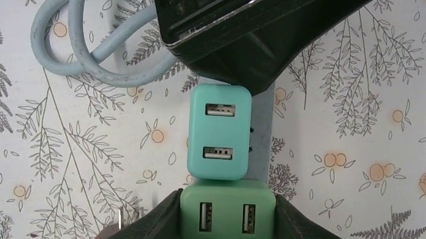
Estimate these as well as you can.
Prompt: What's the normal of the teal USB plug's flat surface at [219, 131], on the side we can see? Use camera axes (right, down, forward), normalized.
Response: x=-0.02, y=-0.10, z=-1.00

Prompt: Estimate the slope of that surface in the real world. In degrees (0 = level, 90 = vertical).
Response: 5 degrees

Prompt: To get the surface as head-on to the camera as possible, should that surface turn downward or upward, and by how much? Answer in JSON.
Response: {"turn": "down", "degrees": 3}

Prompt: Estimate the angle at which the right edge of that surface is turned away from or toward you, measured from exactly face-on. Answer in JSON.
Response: {"direction": "none", "degrees": 0}

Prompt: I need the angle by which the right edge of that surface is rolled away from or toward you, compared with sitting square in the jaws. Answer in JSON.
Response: {"direction": "away", "degrees": 2}

